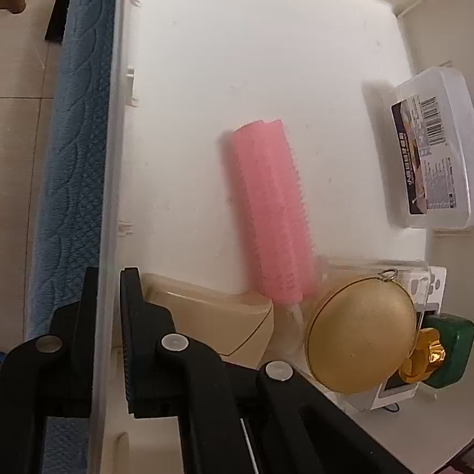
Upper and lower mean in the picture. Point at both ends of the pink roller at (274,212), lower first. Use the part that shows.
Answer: (284,304) and (255,121)
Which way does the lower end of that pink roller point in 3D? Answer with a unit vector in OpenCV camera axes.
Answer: x=0.15, y=0.99, z=0.06
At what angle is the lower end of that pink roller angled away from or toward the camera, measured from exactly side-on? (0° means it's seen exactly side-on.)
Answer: 1 deg away from the camera.
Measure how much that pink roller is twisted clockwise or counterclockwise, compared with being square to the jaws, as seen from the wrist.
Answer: 9 deg counterclockwise.
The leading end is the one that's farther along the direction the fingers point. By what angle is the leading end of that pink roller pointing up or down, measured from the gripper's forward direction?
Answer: 67 deg up.
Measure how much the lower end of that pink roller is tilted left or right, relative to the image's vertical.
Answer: 9 deg right.
